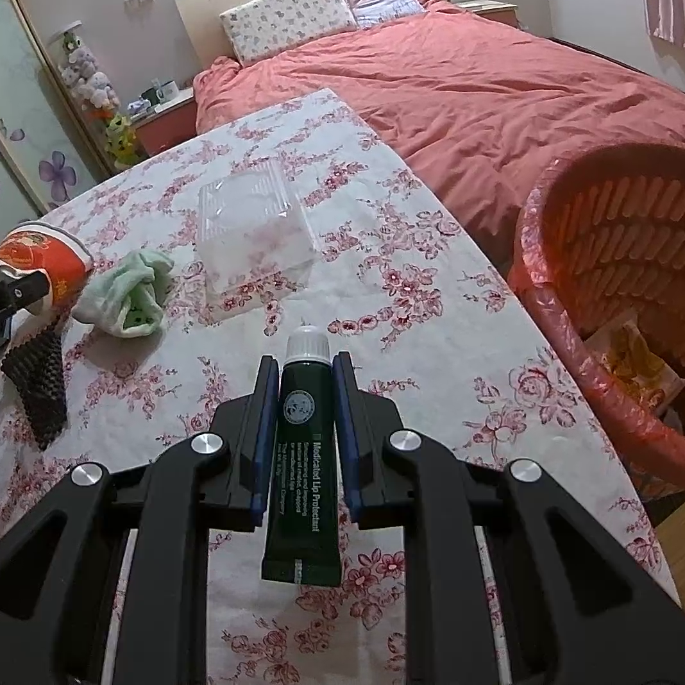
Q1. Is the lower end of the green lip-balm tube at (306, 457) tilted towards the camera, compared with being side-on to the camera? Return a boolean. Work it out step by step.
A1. Ends: lower (302, 585); upper (309, 326)
Axis, upper to lower (right, down, forward): [0.04, 0.80, -0.59]
Result: True

